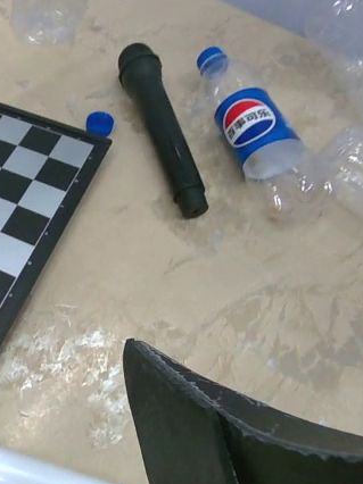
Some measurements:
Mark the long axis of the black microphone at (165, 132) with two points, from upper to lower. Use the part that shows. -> (129, 45) and (199, 215)
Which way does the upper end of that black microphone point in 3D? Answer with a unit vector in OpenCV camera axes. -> (-0.30, -0.85, 0.43)
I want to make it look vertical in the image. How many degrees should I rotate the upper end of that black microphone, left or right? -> Turn it 22 deg right.
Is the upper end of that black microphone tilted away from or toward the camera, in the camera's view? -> Away from the camera.
